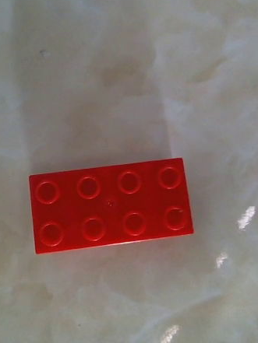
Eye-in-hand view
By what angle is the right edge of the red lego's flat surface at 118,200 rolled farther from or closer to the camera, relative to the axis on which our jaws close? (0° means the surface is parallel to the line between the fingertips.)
2 degrees farther from the camera.
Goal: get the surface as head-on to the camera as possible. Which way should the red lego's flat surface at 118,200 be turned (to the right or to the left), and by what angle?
Turn it 2 degrees to the left.
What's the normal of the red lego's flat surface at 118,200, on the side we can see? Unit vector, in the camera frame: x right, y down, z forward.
(0.08, -0.07, -0.99)
